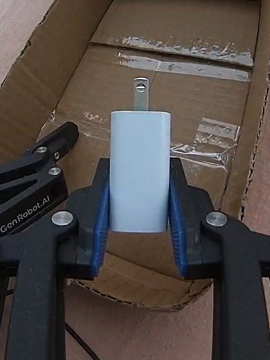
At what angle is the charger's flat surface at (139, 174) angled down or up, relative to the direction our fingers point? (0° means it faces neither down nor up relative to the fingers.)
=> 30 degrees up.
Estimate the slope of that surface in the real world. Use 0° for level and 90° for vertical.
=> 21 degrees.
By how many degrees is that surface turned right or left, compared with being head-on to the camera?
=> 1 degree right.
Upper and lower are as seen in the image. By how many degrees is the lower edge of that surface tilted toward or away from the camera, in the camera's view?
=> 1 degree away from the camera.
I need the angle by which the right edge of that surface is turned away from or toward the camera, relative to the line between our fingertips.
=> 1 degree away from the camera.
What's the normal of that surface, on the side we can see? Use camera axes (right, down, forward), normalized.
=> x=0.01, y=0.04, z=-1.00
